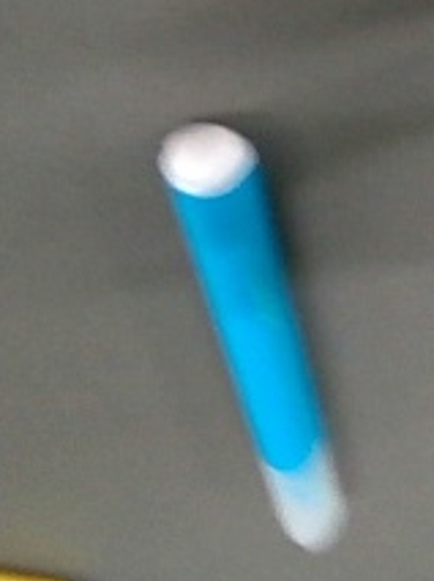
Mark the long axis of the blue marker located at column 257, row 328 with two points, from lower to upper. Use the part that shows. column 320, row 550 and column 199, row 123
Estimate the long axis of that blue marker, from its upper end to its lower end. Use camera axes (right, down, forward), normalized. [0.21, 0.63, 0.75]
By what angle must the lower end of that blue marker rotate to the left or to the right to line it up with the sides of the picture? Turn it 16 degrees left.
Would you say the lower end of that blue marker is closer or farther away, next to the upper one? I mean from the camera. Farther away.
